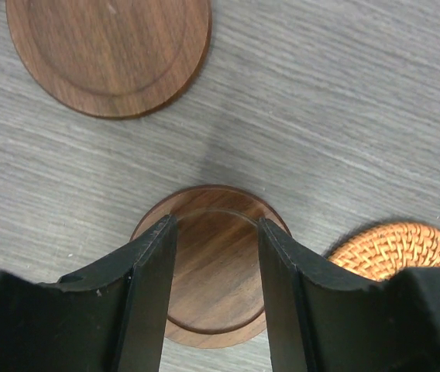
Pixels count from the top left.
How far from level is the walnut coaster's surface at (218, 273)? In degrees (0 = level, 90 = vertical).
1°

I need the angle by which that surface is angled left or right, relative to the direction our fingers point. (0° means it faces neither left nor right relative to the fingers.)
3° right

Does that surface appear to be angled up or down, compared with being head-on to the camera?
down

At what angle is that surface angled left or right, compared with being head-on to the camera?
2° right

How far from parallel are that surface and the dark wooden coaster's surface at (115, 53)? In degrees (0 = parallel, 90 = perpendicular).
1°

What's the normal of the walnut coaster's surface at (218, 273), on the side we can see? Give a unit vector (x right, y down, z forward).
[0.04, 0.16, -0.99]

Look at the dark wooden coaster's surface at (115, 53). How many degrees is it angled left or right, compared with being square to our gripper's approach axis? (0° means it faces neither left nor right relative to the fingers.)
3° right

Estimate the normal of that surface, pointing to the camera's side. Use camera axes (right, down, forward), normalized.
[0.05, 0.15, -0.99]

